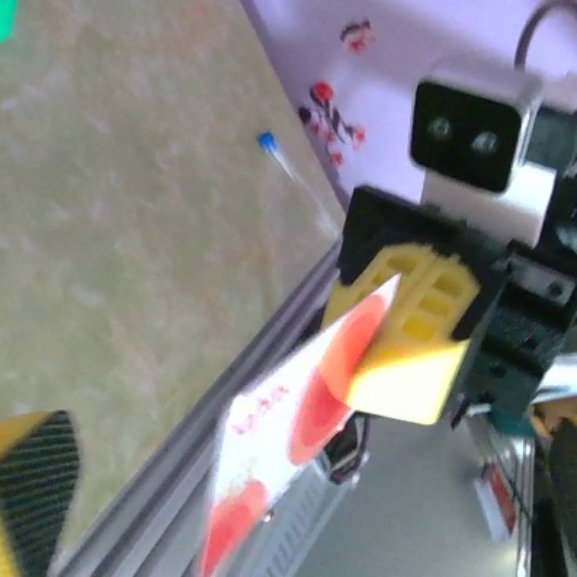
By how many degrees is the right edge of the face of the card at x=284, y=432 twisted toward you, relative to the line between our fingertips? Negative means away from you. -58
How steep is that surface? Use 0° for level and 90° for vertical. 40 degrees
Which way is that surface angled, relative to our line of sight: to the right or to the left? Right
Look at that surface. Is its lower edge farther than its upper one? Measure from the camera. Yes
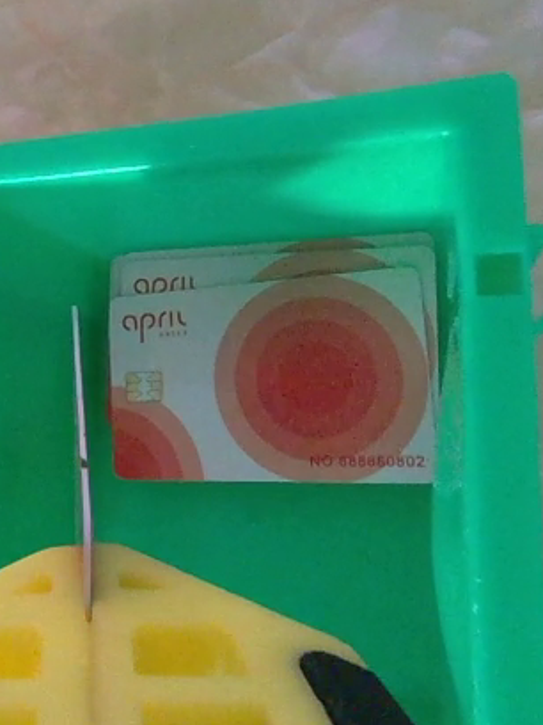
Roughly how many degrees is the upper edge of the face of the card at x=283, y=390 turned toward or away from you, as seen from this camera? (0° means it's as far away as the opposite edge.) 0 degrees
